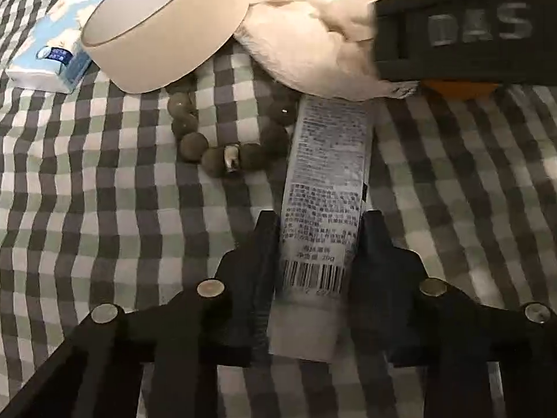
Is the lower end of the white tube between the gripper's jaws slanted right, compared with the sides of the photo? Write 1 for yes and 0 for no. 0
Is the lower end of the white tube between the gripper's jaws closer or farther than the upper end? closer
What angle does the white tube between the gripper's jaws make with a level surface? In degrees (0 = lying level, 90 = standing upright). 3 degrees
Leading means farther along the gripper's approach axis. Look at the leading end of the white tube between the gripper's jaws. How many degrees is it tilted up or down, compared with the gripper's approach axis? 46 degrees up
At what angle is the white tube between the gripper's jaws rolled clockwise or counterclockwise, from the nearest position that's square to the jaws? 12 degrees clockwise
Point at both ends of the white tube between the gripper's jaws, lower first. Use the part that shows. 299,360 and 340,99
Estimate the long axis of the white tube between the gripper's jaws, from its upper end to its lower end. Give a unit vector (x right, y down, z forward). x=-0.19, y=0.95, z=-0.26
